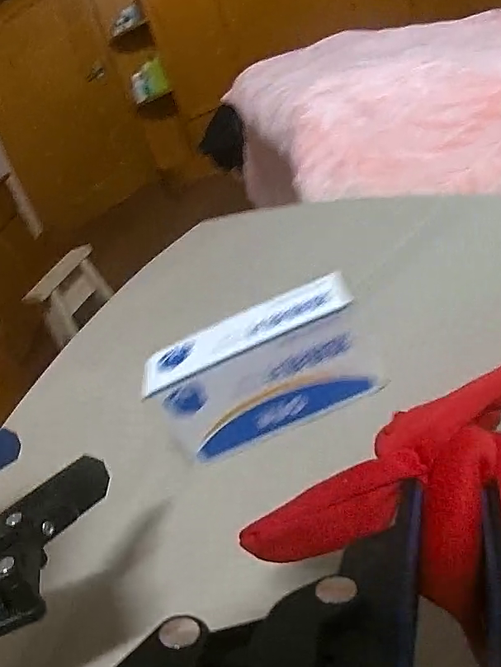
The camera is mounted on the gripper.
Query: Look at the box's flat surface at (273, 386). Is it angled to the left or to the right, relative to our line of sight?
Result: Right.
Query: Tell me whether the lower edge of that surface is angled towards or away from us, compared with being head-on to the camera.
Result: Away.
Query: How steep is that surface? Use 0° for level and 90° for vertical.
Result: 85°.
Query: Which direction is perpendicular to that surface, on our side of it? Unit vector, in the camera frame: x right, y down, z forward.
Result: (0.09, 0.58, -0.81)
